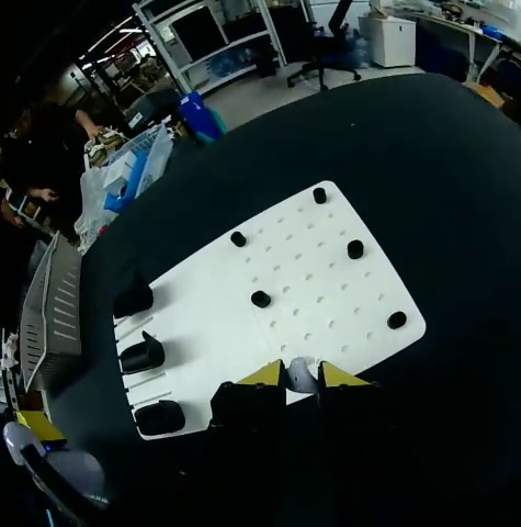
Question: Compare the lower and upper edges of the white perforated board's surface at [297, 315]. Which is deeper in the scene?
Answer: the upper edge

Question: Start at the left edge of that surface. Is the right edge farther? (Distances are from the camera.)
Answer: no

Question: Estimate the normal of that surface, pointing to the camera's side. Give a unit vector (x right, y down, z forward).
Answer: (-0.37, -0.36, -0.86)

